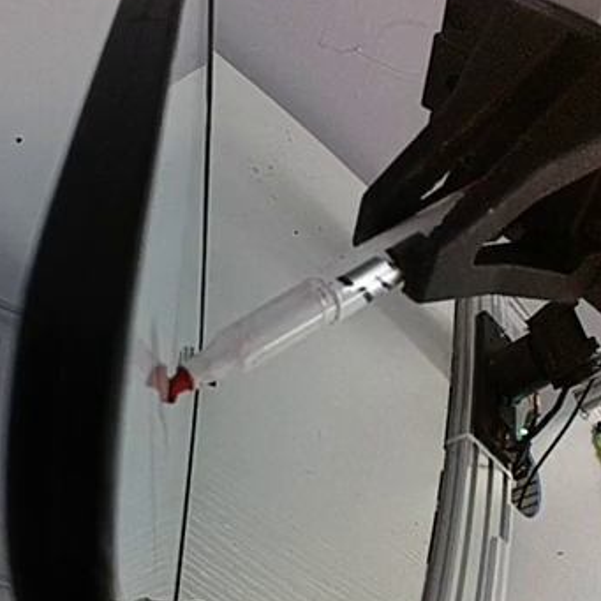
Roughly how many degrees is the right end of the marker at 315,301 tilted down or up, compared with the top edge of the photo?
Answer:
34° up
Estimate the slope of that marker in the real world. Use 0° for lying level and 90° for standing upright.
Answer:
26°
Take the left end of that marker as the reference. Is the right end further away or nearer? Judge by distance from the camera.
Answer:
further away
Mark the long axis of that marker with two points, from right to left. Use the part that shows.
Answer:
464,198 and 164,401
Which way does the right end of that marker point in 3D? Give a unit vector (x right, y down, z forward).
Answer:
(0.74, -0.48, 0.47)
